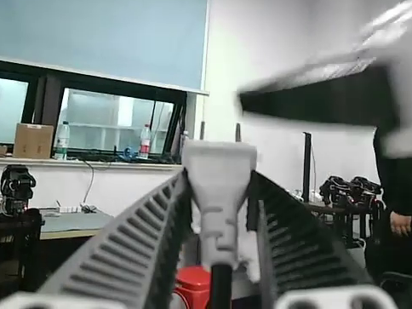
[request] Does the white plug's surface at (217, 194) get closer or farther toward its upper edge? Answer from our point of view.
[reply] farther
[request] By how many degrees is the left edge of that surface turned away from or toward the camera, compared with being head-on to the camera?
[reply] 1° toward
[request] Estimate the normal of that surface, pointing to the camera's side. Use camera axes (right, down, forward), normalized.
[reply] x=0.00, y=-0.35, z=-0.94
